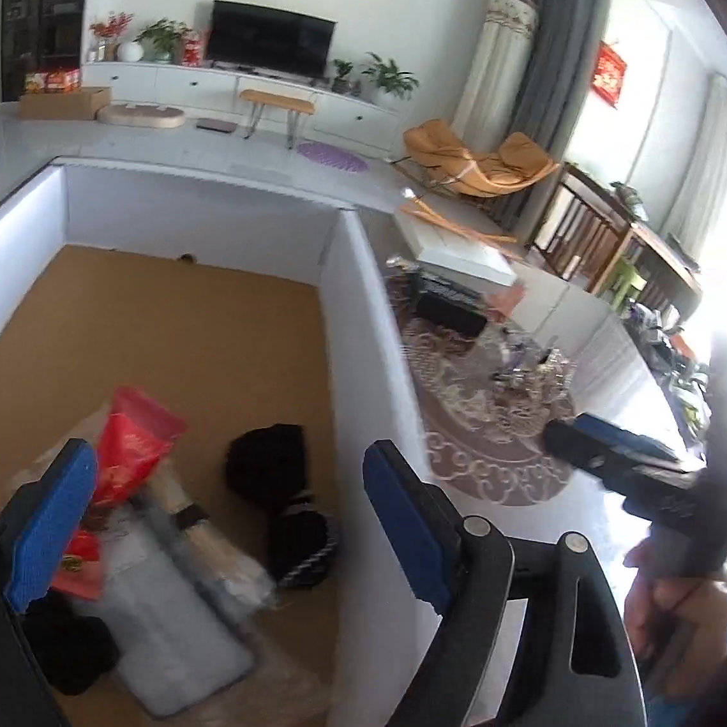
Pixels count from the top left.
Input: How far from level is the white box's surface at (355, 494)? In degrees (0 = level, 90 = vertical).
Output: 88 deg
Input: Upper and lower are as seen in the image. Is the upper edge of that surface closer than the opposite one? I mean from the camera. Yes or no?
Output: no
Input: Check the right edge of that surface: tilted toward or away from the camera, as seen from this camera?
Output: toward
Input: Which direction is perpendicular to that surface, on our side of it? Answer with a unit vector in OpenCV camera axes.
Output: (-0.90, -0.18, -0.40)
